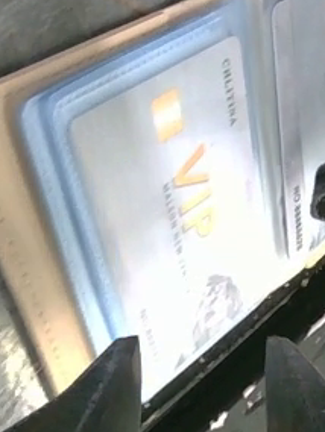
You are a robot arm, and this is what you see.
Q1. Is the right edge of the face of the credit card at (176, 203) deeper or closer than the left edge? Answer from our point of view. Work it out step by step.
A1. Normal (right, down, forward): (0.65, 0.32, -0.69)
Result: Deeper

